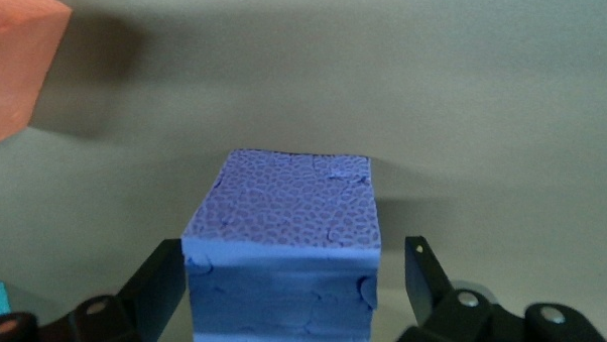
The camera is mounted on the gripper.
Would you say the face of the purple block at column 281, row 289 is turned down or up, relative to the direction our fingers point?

Down

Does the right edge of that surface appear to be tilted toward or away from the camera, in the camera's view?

Toward

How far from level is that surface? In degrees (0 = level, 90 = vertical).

2°

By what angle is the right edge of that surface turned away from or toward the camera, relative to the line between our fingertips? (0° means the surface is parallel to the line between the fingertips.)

Toward by 4°

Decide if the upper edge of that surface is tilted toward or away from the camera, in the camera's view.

Toward

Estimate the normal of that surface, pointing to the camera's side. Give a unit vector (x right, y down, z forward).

x=-0.09, y=0.45, z=-0.89

